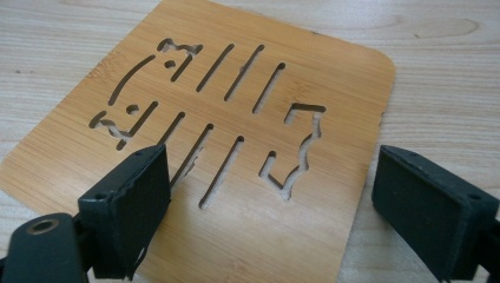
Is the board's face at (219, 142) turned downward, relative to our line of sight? No.
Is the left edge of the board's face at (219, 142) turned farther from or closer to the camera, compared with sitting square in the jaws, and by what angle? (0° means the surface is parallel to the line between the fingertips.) Farther from the camera by 1 degree.
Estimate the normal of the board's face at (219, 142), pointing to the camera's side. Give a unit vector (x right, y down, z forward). (-0.01, -0.48, -0.88)
